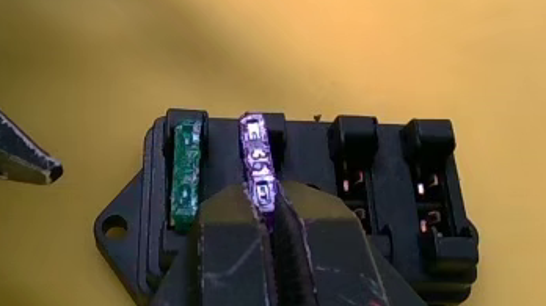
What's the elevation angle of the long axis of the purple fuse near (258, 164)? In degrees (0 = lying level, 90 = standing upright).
17 degrees
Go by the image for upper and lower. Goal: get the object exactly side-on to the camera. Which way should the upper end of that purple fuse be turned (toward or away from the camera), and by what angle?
turn it 45 degrees toward the camera
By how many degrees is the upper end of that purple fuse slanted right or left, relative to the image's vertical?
10 degrees left
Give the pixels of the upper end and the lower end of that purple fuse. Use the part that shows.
(250, 114) and (267, 214)
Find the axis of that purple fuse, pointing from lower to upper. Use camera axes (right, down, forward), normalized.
(-0.13, -0.69, 0.71)
